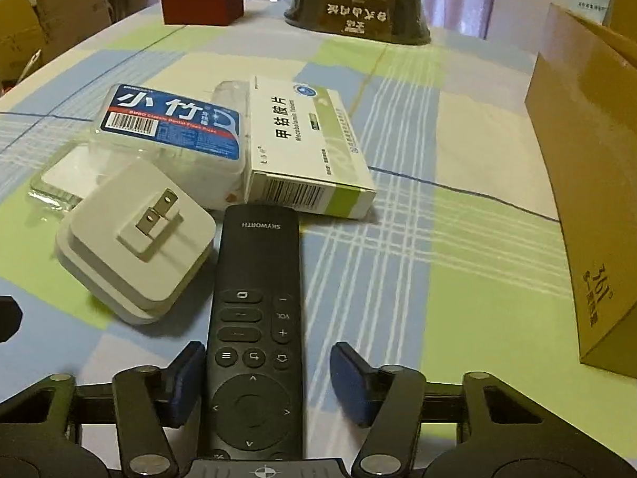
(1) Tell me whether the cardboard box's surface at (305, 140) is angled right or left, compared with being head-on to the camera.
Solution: right
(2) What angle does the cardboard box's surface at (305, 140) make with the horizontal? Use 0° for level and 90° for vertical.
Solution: 12°
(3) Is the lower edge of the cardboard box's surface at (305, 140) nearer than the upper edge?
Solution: yes
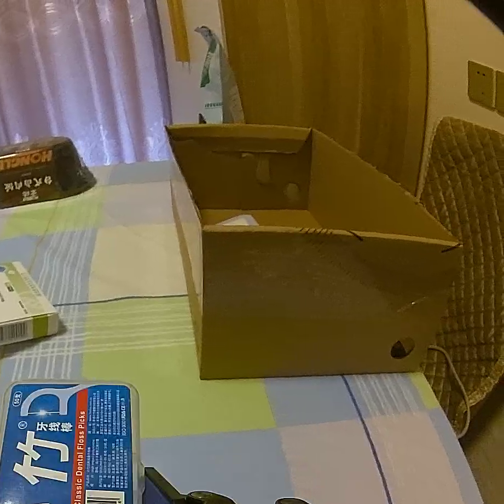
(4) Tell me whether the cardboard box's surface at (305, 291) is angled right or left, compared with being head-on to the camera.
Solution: right
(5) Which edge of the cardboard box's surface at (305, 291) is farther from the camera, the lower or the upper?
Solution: the lower edge
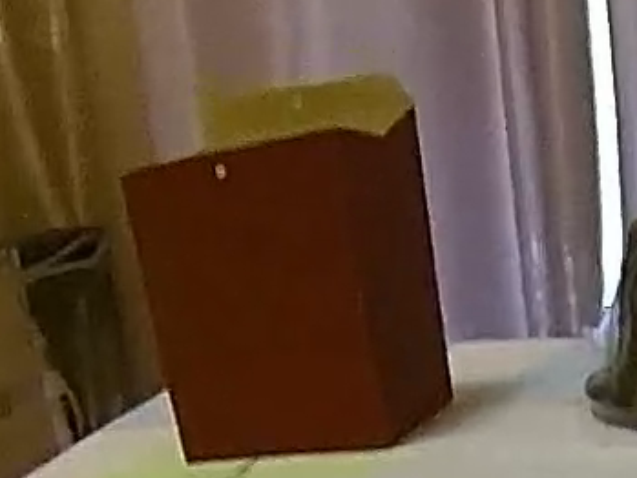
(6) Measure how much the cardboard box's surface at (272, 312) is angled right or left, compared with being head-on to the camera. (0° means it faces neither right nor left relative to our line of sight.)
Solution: 27° left
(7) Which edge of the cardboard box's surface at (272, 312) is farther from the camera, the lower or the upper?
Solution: the lower edge
